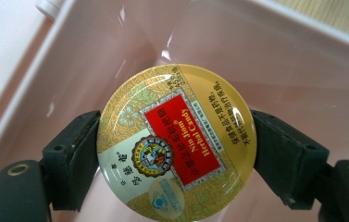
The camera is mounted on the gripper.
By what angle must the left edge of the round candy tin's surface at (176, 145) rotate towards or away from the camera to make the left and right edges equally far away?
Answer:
turn it away from the camera by 4°
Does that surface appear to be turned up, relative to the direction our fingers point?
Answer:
yes
